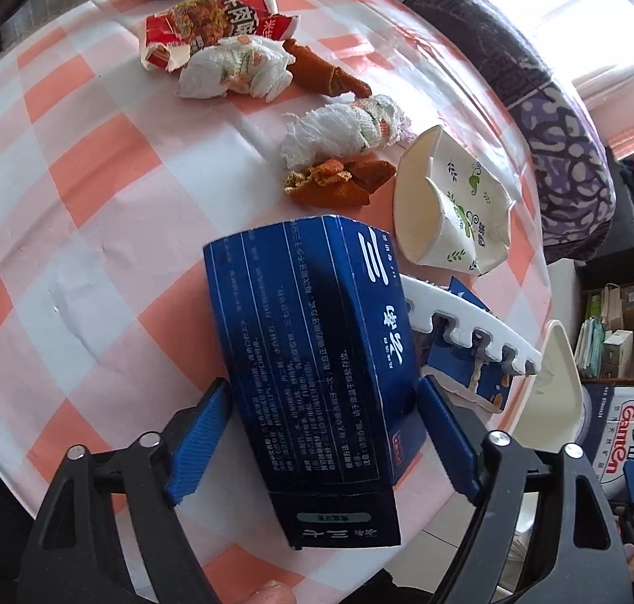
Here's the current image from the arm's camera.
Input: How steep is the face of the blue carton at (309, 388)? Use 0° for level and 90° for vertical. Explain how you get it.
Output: Normal (right, down, forward): x=-0.23, y=0.05, z=-0.97
Up: x=0.35, y=-0.11, z=-0.93
Result: 35 degrees
